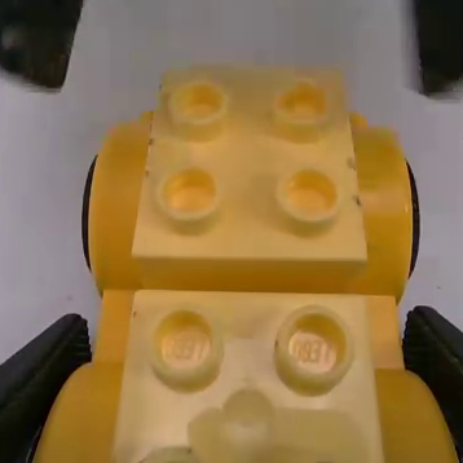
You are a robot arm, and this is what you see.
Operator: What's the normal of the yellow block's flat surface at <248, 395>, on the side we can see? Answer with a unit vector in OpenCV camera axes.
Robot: [-0.03, -0.42, -0.91]
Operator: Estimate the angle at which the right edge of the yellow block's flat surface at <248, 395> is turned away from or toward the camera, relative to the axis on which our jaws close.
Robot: 0°
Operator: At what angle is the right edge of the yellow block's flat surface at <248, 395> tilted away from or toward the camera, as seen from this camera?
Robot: 0°
